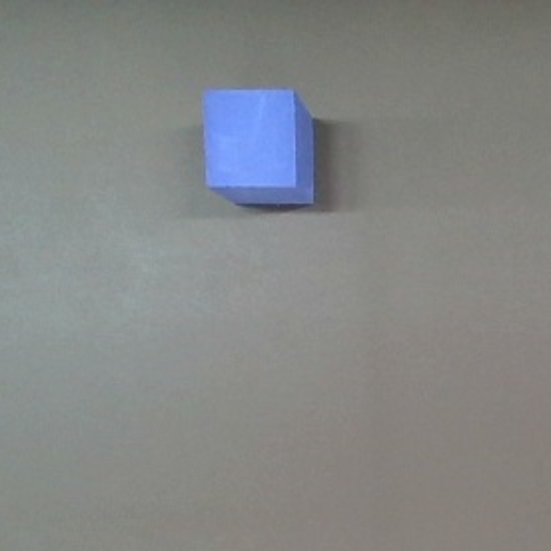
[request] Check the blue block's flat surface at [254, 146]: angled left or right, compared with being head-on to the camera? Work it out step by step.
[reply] Normal (right, down, forward): (-0.25, -0.10, -0.96)
Result: Left.
